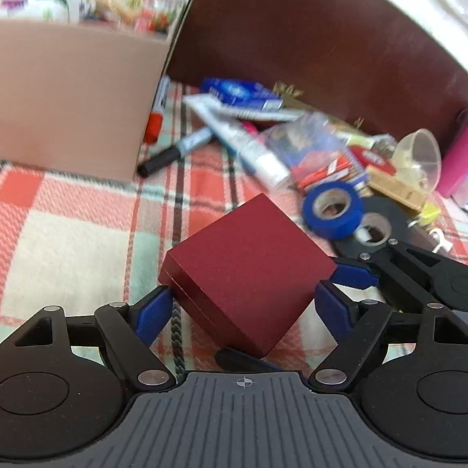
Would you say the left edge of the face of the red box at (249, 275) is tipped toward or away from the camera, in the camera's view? Toward the camera.
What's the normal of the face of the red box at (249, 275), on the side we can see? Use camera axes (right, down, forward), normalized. x=0.32, y=-0.49, z=-0.81
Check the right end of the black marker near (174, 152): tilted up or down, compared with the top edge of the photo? Up.
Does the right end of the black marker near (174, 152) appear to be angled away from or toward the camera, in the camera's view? Away from the camera.
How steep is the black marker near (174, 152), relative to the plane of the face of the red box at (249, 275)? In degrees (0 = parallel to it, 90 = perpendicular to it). 5°.
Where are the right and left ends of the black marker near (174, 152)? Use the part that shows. (211, 131) and (138, 174)
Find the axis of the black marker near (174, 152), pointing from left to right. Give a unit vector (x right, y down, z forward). x=0.51, y=-0.56, z=0.66
